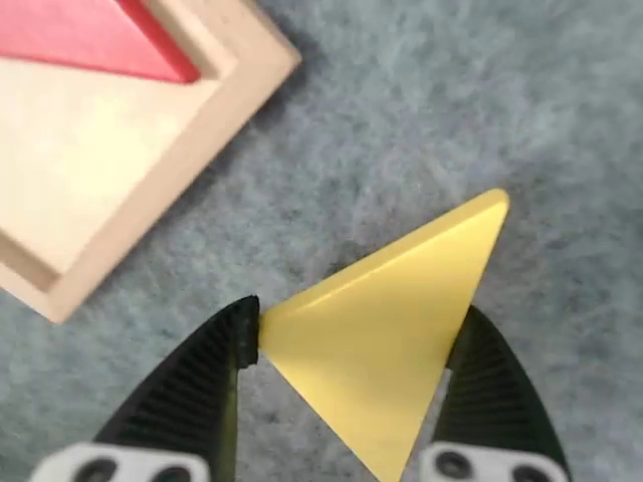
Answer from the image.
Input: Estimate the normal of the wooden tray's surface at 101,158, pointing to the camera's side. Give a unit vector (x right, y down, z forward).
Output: (-0.09, 0.51, -0.86)
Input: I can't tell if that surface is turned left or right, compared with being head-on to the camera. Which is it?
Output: Left.
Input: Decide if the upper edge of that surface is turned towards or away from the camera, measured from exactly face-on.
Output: Towards.
